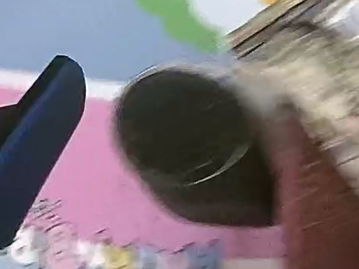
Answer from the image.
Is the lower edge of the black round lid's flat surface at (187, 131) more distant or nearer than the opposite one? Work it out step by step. Normal (right, down, forward): [-0.13, -0.39, -0.91]
Result: nearer
